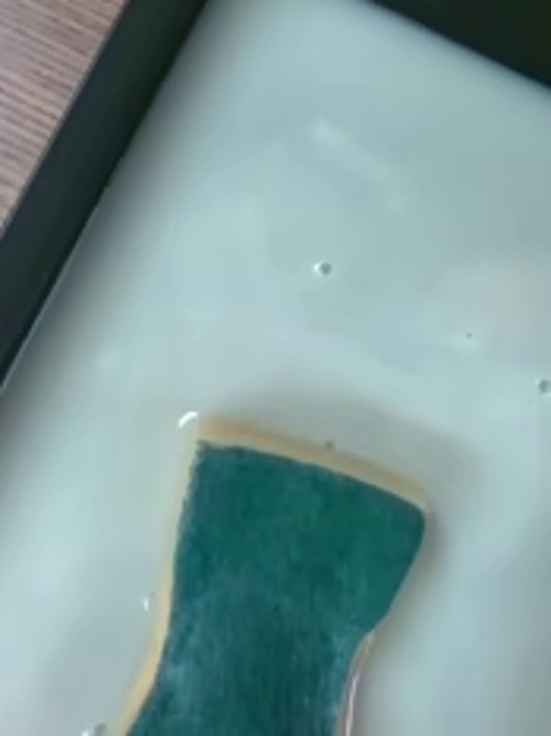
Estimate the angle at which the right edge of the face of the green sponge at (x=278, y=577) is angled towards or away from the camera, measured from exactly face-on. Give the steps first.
Normal (right, down, forward): [0.00, -0.01, -1.00]
Result: Away by 1°.
